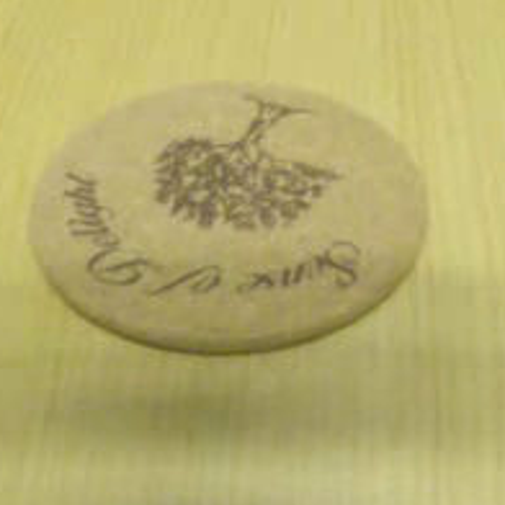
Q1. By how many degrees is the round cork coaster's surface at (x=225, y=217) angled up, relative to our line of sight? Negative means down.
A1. 43

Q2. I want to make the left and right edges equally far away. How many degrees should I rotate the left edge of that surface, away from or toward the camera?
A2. Turn it 3° toward the camera

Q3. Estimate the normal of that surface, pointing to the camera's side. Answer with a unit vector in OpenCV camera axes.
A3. [-0.01, -0.64, -0.77]

